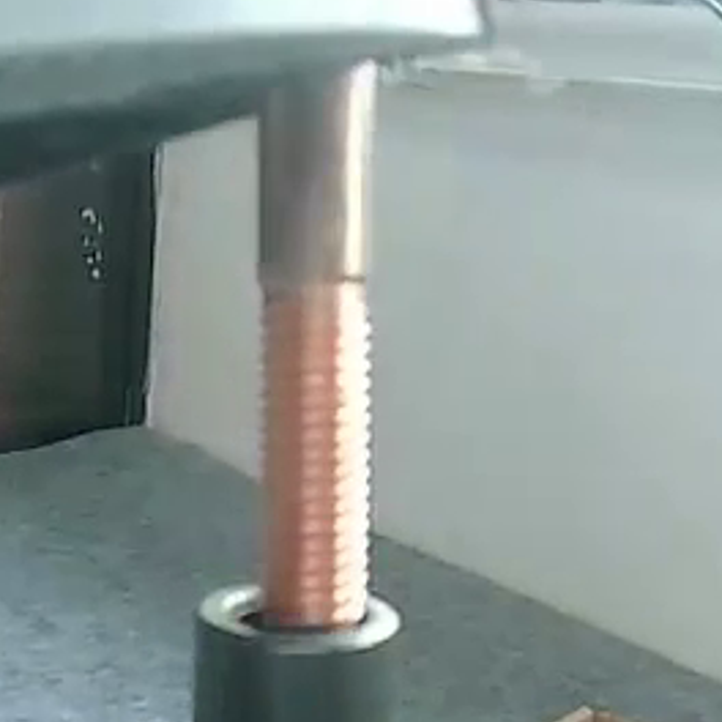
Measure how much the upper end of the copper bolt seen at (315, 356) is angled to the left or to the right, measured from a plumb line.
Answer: Left by 4°.
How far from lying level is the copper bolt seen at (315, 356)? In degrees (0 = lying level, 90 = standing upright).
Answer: 83°.
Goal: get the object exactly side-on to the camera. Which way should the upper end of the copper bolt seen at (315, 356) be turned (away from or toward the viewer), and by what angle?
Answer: Turn it away from the viewer by 7°.
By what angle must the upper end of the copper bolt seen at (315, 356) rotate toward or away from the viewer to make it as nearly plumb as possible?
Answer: Turn it toward the viewer by 6°.
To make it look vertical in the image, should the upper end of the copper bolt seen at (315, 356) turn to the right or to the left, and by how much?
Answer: 0°.
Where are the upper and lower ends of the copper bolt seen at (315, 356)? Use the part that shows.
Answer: (314, 65) and (314, 627)
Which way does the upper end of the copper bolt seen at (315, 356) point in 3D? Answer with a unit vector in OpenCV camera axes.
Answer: [0.01, -0.99, -0.12]
